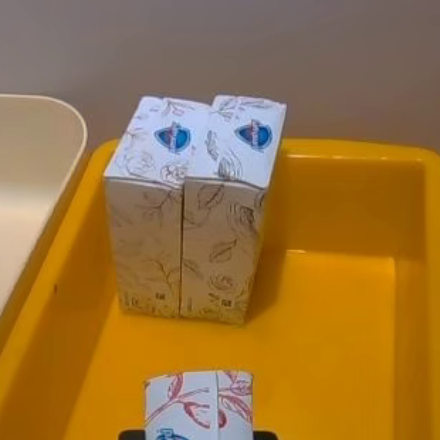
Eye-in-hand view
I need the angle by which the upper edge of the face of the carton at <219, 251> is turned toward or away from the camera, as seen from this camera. Toward the camera by 46 degrees.
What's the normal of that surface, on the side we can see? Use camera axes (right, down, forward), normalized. (-0.16, 0.67, -0.72)
